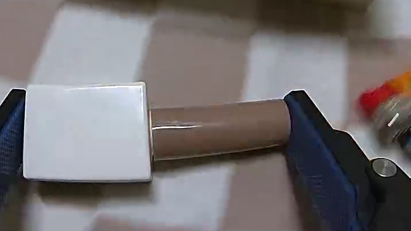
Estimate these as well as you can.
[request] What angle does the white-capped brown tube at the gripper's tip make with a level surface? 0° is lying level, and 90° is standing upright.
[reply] 9 degrees.
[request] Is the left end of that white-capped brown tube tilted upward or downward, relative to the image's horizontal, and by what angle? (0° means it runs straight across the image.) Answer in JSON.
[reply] {"direction": "down", "degrees": 7}
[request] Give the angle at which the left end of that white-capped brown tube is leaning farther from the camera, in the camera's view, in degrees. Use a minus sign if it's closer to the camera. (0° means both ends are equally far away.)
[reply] -17
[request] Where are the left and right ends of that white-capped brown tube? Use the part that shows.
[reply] (151, 136) and (289, 120)
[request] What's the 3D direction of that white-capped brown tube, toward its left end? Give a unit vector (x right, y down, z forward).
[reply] x=-0.96, y=0.09, z=-0.25
